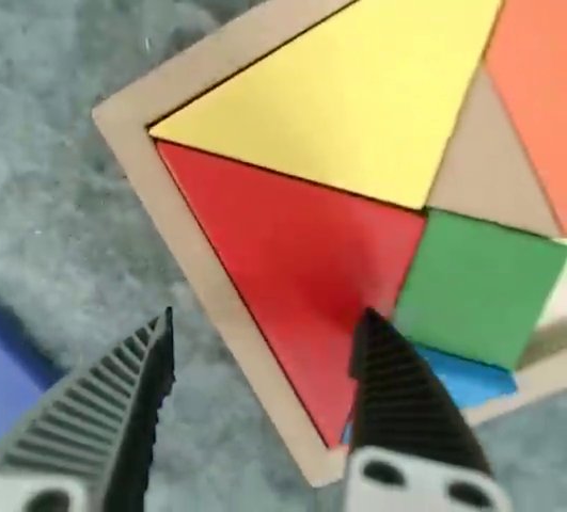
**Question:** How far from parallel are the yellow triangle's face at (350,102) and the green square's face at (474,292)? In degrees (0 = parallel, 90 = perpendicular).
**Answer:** 2 degrees

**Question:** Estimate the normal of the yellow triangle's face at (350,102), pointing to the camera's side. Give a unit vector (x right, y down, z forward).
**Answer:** [0.05, 0.27, -0.96]

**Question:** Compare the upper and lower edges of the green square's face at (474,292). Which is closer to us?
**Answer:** Upper

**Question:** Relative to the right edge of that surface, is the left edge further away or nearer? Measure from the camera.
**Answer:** Nearer

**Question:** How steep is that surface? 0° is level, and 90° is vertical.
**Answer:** 3 degrees

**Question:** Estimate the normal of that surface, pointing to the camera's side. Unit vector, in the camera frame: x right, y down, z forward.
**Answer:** [0.08, 0.27, -0.96]

